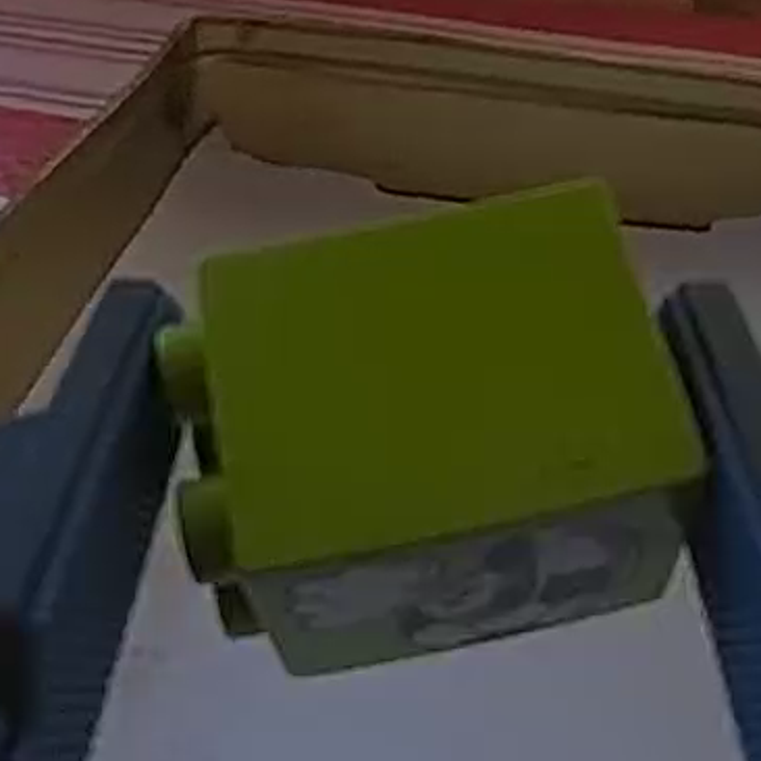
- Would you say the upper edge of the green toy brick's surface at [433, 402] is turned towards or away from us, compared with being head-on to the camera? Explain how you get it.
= Normal (right, down, forward): [-0.06, -0.45, -0.89]
Result: Away from us.
